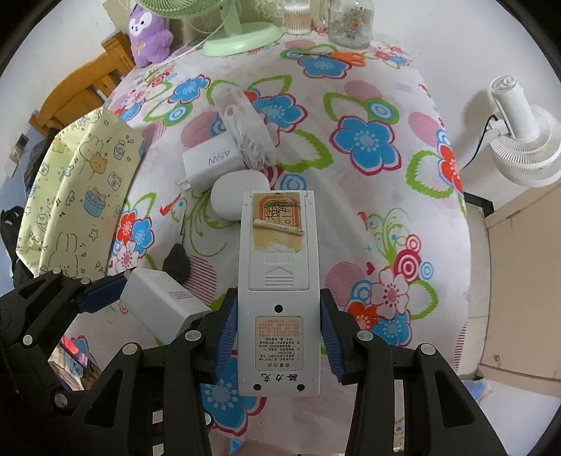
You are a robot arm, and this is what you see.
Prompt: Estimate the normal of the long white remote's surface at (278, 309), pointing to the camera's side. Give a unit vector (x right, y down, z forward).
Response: x=-0.03, y=-0.34, z=-0.94

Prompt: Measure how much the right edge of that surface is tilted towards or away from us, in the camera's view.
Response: 2 degrees towards us

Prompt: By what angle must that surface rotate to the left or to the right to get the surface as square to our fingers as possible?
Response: Turn it 3 degrees to the right

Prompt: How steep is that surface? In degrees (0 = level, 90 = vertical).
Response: 4 degrees

